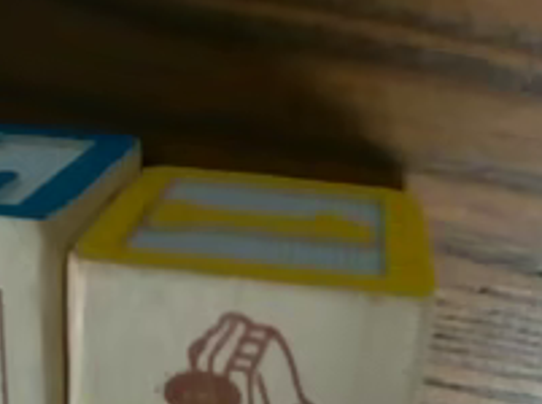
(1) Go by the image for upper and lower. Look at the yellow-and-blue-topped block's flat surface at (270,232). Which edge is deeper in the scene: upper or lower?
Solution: The upper edge.
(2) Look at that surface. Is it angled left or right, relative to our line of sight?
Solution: Right.
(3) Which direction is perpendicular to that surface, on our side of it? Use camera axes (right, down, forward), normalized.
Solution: (0.08, -0.94, -0.32)
